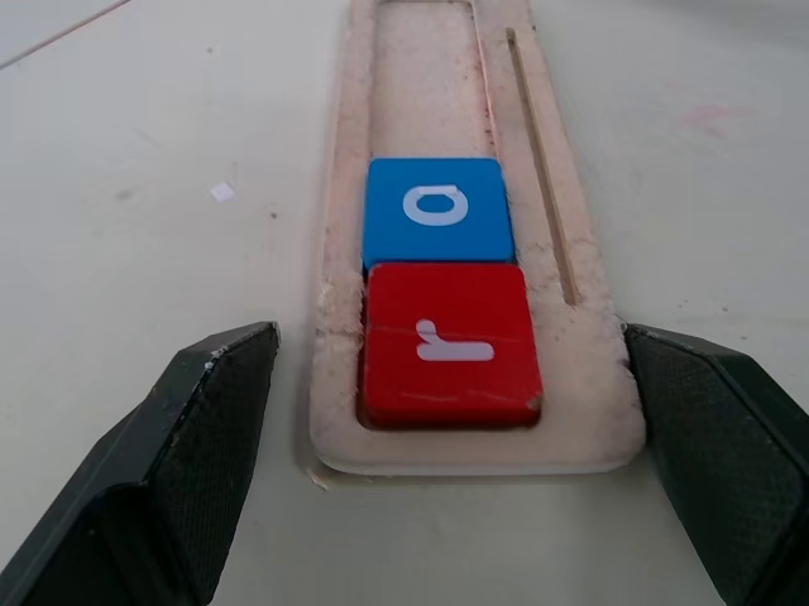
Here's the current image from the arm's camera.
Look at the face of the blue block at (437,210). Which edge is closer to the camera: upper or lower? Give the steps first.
Normal (right, down, forward): x=0.00, y=-0.54, z=-0.84
Result: lower
